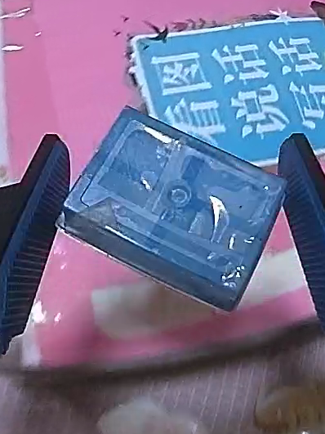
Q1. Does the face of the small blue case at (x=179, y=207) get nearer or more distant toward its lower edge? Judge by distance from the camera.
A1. nearer

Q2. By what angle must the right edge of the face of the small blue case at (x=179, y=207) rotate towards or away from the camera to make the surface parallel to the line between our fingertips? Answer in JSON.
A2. {"turn": "towards", "degrees": 4}

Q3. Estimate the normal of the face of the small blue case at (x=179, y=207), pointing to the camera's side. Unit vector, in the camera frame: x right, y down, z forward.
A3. [0.07, -0.25, -0.96]

